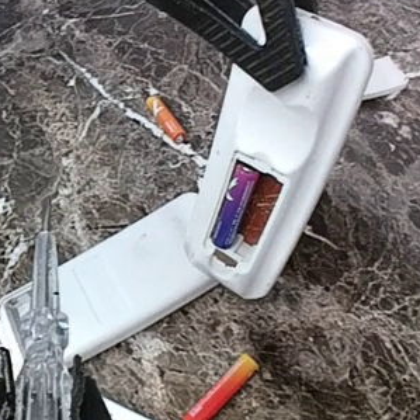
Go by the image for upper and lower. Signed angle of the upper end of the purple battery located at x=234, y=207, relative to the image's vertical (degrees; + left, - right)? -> -21
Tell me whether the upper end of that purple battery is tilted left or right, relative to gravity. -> right
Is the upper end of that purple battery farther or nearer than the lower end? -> nearer
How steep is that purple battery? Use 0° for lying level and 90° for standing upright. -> 61°
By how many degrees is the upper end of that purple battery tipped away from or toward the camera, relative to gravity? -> away by 19°
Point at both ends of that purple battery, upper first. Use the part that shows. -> x=249, y=166 and x=218, y=247
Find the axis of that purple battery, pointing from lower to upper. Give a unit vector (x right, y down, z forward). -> (0.26, -0.76, -0.60)
